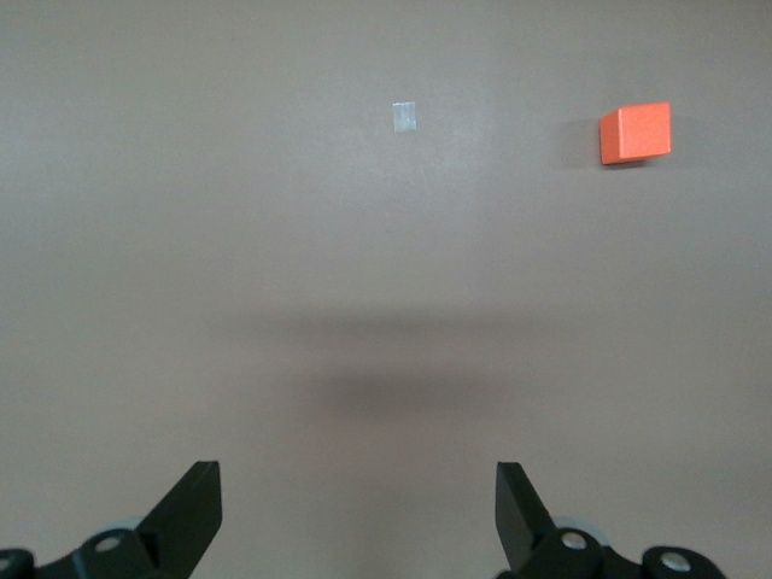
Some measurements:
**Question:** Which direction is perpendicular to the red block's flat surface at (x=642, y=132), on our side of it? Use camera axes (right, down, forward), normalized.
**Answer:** x=-0.10, y=0.14, z=-0.99

